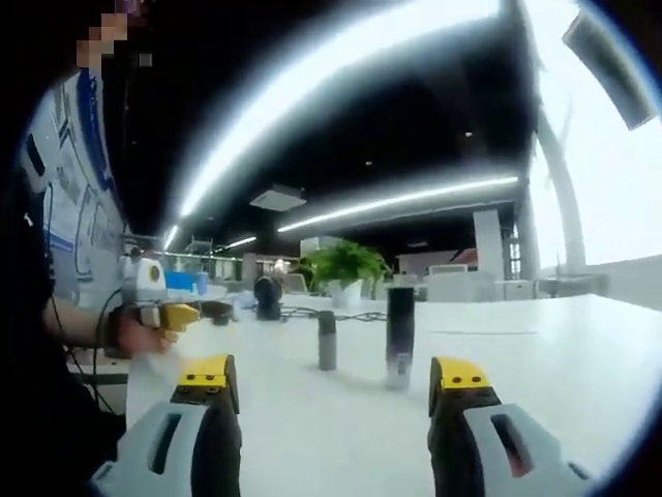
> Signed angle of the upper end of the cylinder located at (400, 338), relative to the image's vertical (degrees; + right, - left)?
0
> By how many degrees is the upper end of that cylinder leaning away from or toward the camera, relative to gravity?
Toward the camera by 1 deg
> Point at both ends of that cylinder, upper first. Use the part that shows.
(399, 287) and (399, 388)
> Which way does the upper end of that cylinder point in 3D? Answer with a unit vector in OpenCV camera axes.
[-0.04, -0.99, 0.14]
